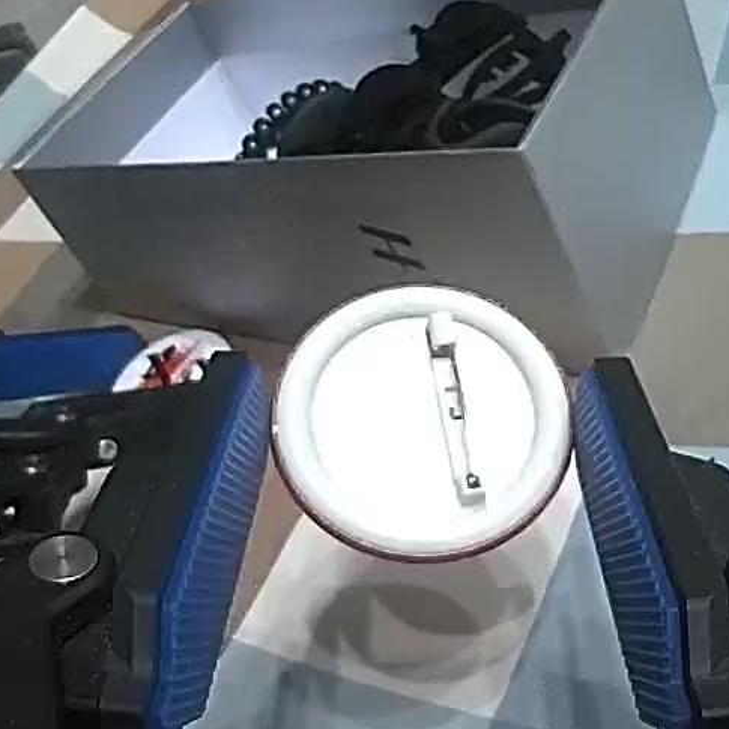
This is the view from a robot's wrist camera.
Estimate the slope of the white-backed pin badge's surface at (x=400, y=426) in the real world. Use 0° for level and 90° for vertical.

30 degrees

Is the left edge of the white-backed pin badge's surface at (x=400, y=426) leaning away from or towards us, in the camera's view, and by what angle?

0 degrees

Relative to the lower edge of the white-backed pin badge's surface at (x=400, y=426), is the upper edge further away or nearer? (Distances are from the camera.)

Further away

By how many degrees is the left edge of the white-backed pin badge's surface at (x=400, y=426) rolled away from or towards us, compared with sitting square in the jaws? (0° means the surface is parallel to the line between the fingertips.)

1 degree towards us

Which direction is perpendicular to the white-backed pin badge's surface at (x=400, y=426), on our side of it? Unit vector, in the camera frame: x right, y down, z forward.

(-0.03, -0.43, -0.90)

